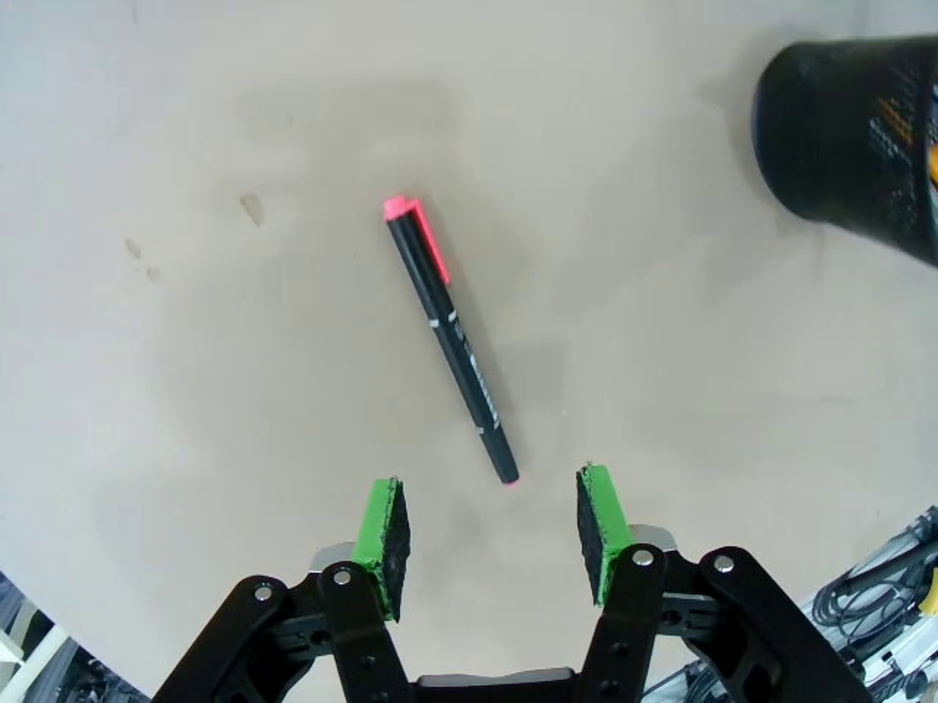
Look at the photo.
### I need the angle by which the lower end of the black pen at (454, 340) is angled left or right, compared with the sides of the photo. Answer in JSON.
{"direction": "right", "degrees": 22}

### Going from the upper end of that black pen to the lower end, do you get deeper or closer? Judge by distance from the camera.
deeper

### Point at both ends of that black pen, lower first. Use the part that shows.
(511, 483) and (396, 196)

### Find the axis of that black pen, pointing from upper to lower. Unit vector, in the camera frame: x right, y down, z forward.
(0.34, 0.86, 0.39)

